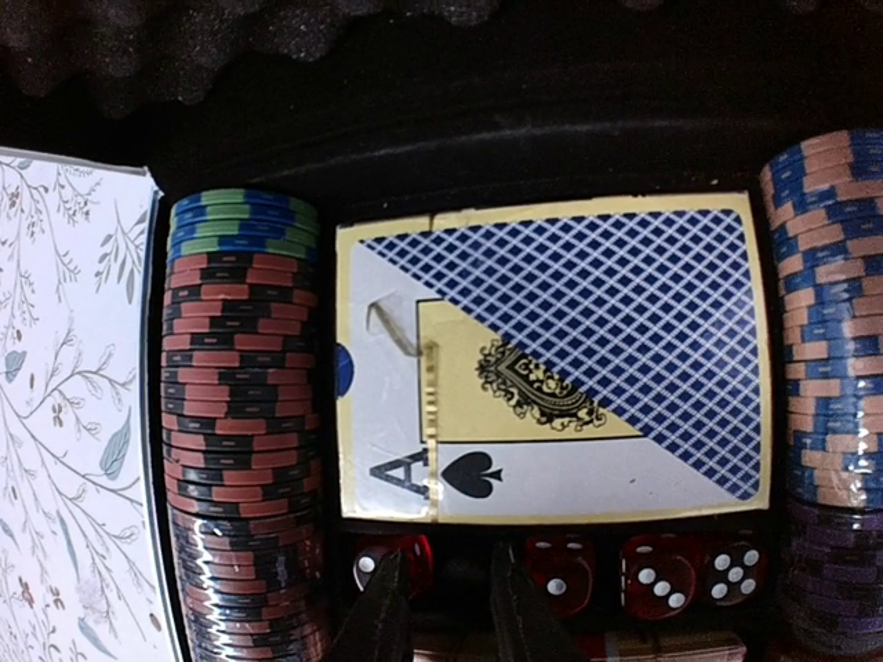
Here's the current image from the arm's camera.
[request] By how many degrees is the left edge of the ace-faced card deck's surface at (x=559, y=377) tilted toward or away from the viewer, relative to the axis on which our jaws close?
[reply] 14 degrees away
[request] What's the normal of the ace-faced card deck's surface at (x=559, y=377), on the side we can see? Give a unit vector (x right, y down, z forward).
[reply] (-0.26, -0.09, -0.96)
